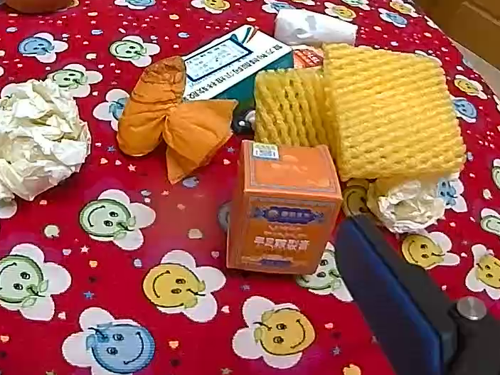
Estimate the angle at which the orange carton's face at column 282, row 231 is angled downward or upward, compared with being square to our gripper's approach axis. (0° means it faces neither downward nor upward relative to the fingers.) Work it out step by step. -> Normal (right, down, forward): x=0.04, y=0.54, z=-0.84
Fingers: x=-0.21, y=-0.47, z=0.86
Result: 5° downward
